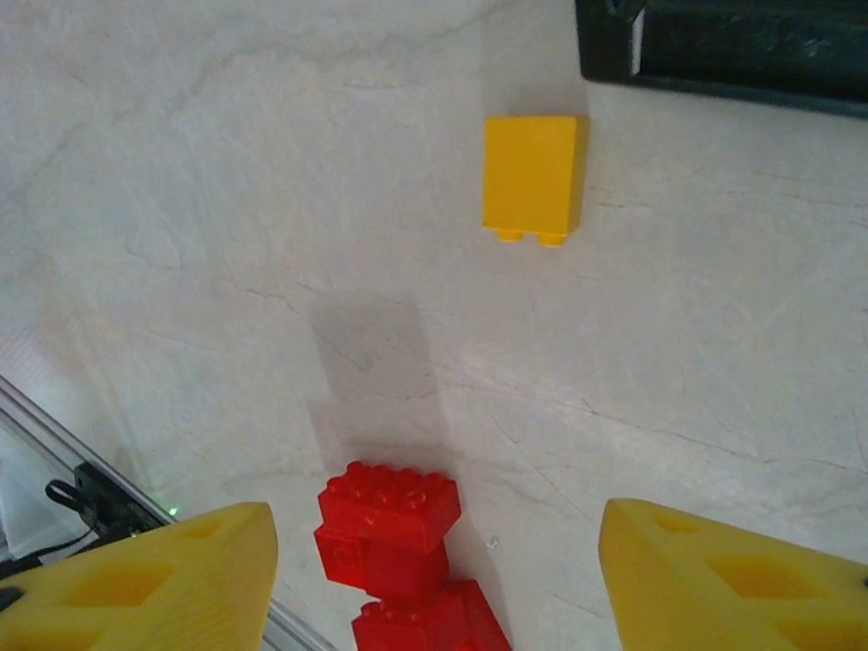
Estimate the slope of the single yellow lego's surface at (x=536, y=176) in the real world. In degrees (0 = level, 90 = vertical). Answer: 1 deg
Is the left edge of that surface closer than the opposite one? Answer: No
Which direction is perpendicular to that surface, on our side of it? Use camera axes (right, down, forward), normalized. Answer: (-0.51, 0.30, -0.81)
